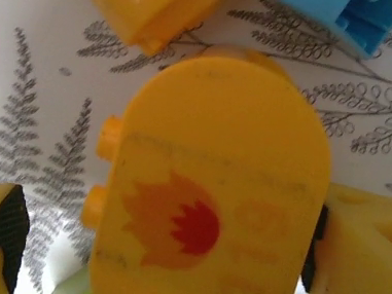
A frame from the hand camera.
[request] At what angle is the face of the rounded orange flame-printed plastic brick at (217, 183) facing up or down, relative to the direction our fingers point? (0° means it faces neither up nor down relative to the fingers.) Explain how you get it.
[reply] Normal (right, down, forward): x=-0.11, y=0.29, z=-0.95
Fingers: x=-0.10, y=-0.63, z=0.77
Result: 22° up
